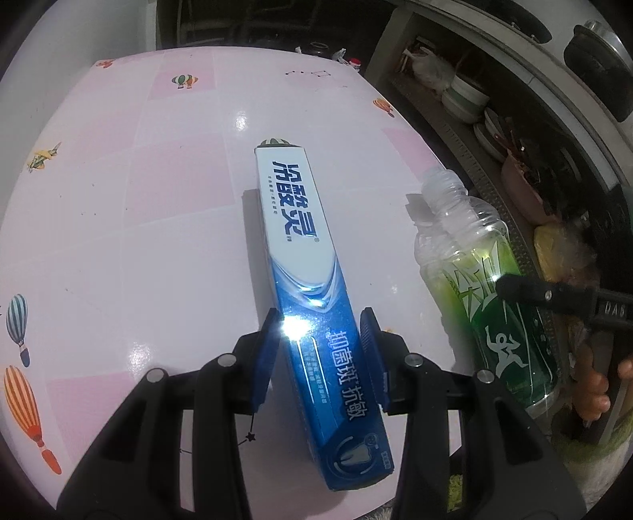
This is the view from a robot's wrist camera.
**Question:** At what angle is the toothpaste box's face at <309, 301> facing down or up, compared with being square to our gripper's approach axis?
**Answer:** Up by 43 deg

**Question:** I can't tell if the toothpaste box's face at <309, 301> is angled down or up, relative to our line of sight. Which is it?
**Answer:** Up

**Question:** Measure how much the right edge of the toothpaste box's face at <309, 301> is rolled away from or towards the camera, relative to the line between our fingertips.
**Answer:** Away by 11 deg

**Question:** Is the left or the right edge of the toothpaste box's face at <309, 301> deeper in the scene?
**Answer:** Right

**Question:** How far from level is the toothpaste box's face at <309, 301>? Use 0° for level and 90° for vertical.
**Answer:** 4 deg

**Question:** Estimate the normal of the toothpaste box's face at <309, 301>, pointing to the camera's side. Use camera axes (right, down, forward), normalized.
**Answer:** x=0.18, y=-0.43, z=-0.88

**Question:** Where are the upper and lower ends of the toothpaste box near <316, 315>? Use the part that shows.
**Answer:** <278, 138> and <361, 487>

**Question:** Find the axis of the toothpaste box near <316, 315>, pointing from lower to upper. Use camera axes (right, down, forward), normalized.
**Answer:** x=-0.22, y=-0.90, z=0.39

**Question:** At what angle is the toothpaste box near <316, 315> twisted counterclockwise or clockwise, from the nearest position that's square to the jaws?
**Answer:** Counterclockwise by 17 deg

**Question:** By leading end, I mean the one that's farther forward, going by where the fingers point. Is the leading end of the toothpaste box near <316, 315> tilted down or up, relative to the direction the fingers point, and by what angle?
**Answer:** Up by 50 deg

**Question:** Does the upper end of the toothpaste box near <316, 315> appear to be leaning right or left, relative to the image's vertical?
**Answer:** Left

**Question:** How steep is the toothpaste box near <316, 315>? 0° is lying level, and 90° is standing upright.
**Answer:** 1 deg

